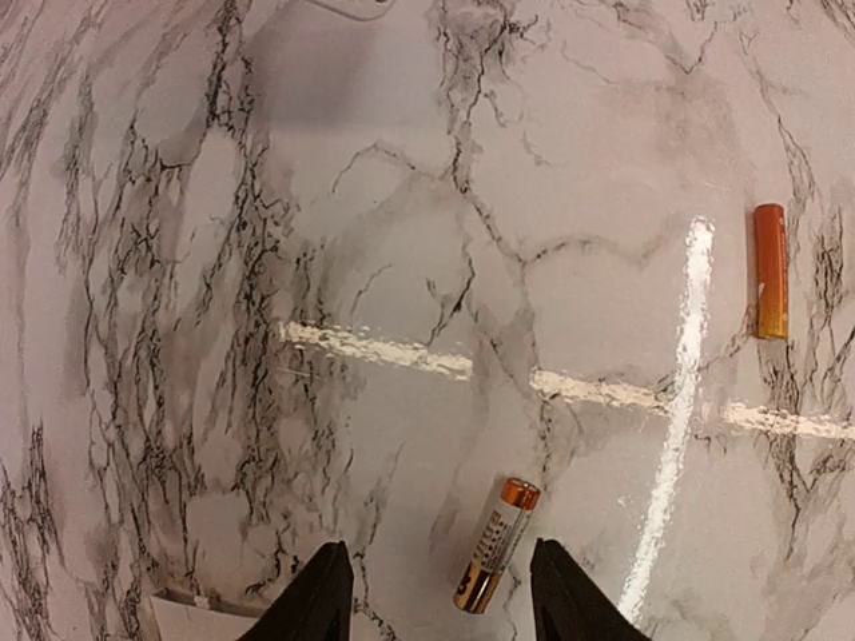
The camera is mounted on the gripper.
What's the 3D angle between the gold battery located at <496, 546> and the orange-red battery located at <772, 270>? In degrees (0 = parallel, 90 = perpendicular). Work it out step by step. Ends: upper <525, 481>; lower <465, 611>
Axis, lower to upper (right, down, forward): [0.38, -0.92, 0.12]
Other ends: upper <767, 203>; lower <772, 337>
Other axis, lower to upper: [0.09, -0.99, 0.08]
Result: 17 deg
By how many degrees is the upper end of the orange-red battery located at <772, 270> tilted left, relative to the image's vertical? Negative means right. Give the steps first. Ends: upper <767, 203>; lower <772, 337>
Result: 2
